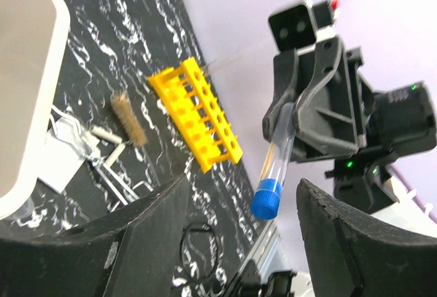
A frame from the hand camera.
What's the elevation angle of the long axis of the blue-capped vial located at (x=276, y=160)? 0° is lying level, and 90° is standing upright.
2°
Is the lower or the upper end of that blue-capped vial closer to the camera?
the lower end
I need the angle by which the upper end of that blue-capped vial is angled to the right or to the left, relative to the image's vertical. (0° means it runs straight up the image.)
to the right by 14°
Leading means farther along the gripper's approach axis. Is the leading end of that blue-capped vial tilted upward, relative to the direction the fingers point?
no
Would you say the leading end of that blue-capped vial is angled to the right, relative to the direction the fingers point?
yes
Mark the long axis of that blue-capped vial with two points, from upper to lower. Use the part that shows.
(x=290, y=102) and (x=262, y=219)
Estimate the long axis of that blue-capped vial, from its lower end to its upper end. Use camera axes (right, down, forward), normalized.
(0.32, -0.63, 0.71)
